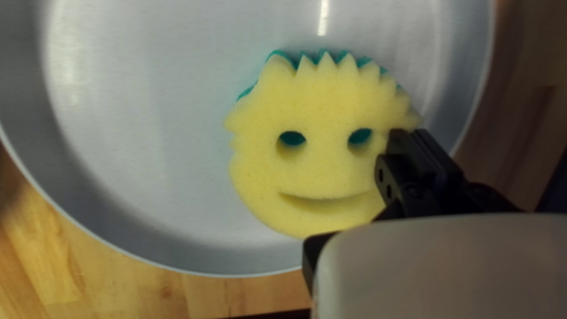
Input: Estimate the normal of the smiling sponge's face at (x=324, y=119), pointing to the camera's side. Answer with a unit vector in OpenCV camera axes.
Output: x=0.06, y=0.39, z=-0.92
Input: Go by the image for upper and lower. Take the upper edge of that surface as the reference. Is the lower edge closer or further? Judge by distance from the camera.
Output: Further
